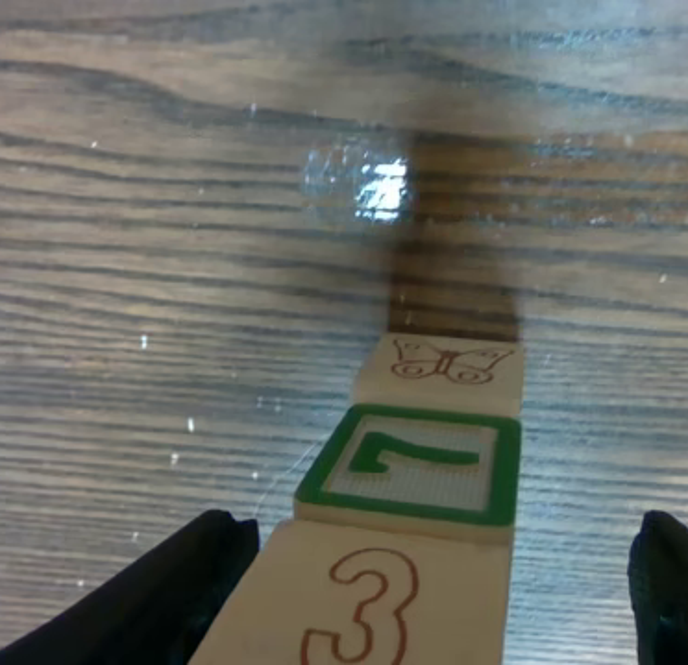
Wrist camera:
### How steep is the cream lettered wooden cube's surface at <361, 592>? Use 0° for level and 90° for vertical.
83 deg

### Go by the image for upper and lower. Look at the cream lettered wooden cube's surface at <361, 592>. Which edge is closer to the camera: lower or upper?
lower

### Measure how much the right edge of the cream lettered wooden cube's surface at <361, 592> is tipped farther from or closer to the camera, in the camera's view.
2 deg closer

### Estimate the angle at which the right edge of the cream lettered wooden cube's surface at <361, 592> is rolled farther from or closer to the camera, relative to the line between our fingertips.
1 deg farther

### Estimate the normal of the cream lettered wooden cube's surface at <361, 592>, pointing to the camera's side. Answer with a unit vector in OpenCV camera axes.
[-0.03, -0.89, -0.45]

